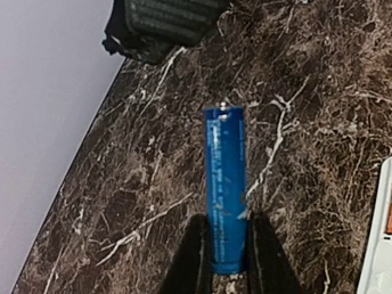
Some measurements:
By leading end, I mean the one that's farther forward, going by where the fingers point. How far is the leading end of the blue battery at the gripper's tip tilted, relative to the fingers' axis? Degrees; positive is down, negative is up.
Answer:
-48
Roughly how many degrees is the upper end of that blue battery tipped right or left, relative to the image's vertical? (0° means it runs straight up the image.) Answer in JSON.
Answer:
{"direction": "left", "degrees": 2}
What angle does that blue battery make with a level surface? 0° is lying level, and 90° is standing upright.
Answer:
28°.
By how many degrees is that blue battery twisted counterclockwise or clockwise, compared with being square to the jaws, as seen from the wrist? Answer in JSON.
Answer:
{"direction": "counterclockwise", "degrees": 1}
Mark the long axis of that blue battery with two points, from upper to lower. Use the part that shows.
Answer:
column 224, row 105 and column 230, row 274
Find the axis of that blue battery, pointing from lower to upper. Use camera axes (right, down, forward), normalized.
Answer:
(-0.02, -1.00, -0.01)
